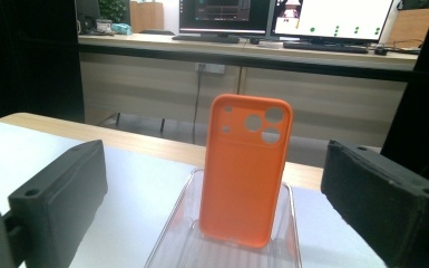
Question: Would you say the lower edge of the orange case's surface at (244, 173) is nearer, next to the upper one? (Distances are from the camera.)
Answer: No

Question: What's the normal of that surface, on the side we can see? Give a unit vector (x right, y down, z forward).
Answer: [-0.13, 0.20, -0.97]

